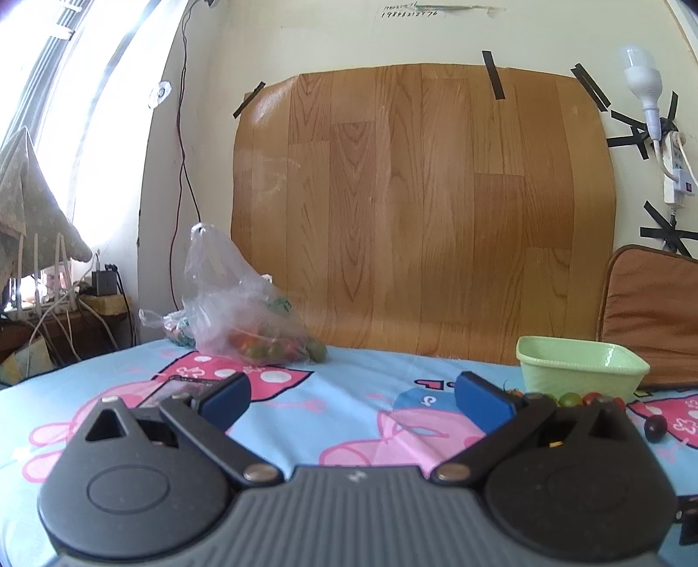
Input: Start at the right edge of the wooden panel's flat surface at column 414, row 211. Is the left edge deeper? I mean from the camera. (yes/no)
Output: Yes
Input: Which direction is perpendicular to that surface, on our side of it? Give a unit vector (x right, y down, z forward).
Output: [-0.34, 0.11, -0.94]
